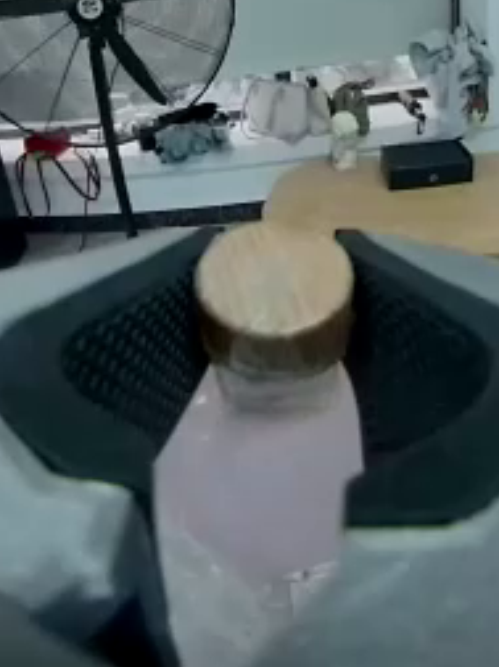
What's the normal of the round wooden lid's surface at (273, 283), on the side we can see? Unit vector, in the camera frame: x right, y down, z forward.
x=-0.10, y=-0.36, z=-0.93
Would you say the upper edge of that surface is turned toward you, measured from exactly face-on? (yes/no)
no
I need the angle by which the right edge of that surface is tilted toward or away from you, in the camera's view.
toward by 3°
